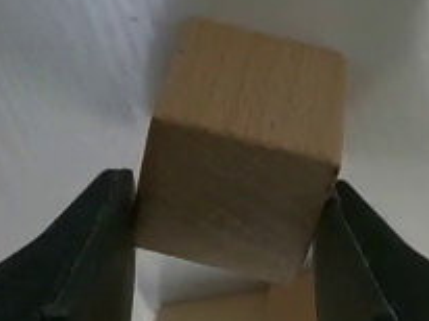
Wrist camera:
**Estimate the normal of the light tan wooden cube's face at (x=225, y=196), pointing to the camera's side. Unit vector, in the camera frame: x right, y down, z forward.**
(-0.14, 0.59, -0.79)

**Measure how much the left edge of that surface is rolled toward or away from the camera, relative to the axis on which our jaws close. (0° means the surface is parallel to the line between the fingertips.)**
Away from the camera by 7 degrees.

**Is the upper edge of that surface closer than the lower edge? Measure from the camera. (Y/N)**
Y

